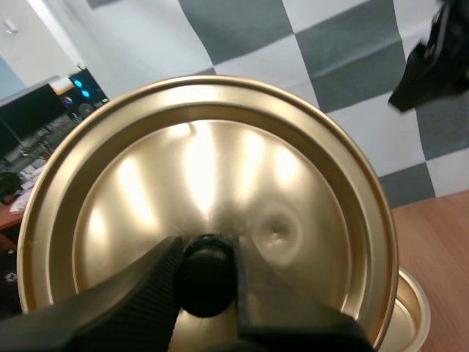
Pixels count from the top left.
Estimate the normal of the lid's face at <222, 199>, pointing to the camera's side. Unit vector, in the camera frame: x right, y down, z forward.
[0.03, -0.07, -1.00]
